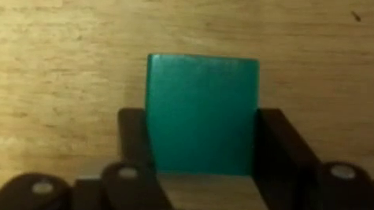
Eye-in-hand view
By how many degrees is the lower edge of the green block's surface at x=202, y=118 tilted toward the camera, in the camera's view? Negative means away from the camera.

-3

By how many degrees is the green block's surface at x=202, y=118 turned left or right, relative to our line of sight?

Right by 6 deg

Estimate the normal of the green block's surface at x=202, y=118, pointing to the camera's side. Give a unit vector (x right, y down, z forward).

x=0.08, y=0.02, z=-1.00

